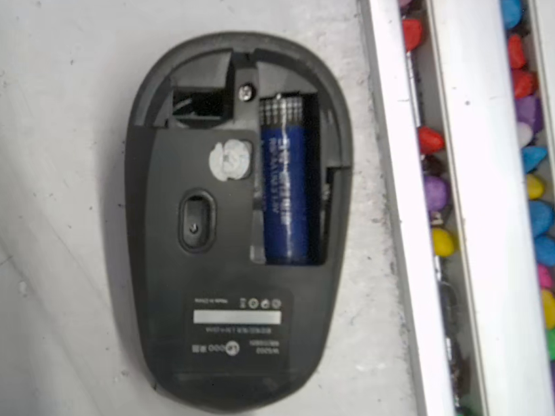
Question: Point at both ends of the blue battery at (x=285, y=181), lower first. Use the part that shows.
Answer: (x=287, y=264) and (x=283, y=95)

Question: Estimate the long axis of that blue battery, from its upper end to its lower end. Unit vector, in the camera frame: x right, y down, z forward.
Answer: [0.03, 1.00, 0.02]

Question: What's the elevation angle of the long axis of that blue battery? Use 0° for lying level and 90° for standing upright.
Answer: 3 degrees.

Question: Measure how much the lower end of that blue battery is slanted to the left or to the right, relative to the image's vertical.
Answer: 1 degree to the right.

